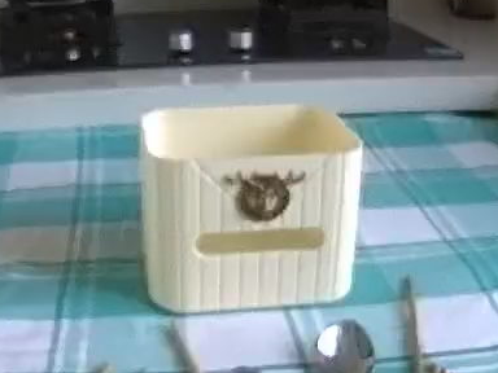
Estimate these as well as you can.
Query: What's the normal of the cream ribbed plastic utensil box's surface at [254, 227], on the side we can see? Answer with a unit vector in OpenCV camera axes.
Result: (0.18, 0.38, -0.91)
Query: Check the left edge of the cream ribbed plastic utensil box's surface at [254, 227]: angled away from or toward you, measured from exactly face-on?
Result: Toward me.
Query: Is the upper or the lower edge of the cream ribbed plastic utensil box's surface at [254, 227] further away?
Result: The lower edge.
